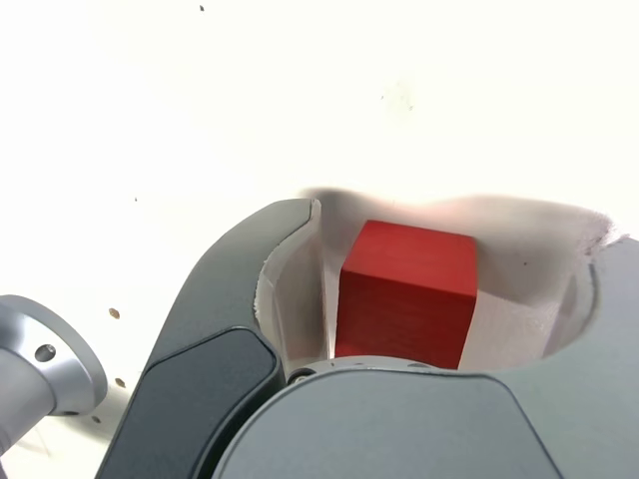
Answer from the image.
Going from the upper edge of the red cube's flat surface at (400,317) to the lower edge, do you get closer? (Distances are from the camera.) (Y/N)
N
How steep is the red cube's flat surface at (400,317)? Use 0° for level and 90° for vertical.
7 degrees
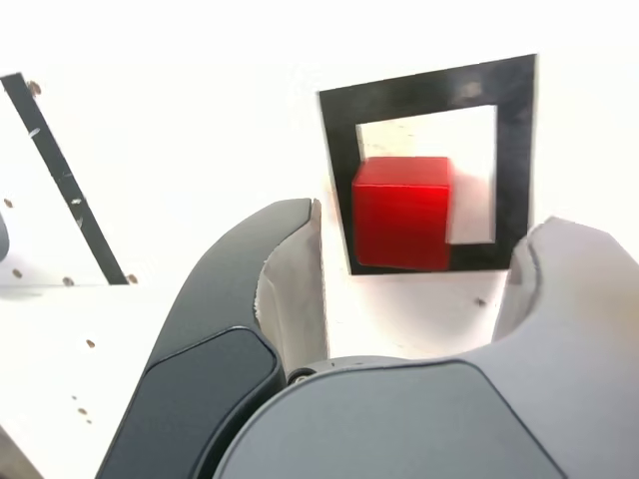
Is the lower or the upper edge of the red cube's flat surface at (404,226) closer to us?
upper
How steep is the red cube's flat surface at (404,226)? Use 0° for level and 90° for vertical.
4 degrees
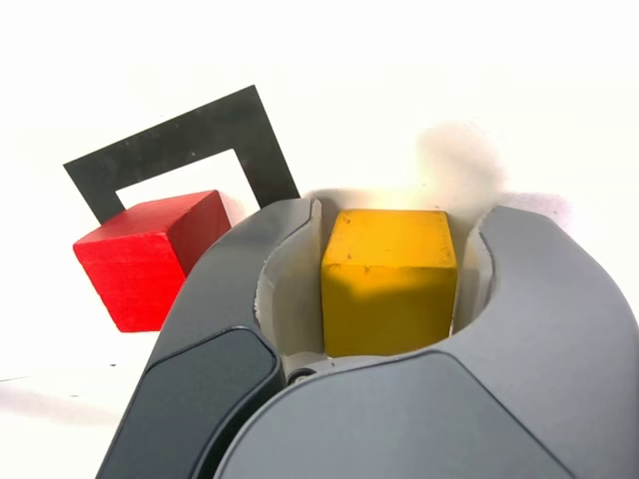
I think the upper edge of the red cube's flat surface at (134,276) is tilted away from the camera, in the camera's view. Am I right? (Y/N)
N
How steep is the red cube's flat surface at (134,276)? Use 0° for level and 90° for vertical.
1 degree
